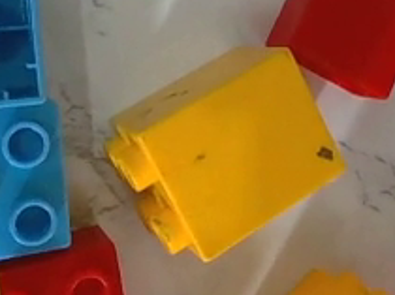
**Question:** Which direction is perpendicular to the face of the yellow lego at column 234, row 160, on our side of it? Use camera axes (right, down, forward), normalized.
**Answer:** x=0.30, y=0.12, z=-0.95

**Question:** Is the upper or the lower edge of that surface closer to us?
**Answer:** Upper

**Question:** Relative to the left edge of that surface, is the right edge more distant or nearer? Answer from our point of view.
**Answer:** More distant

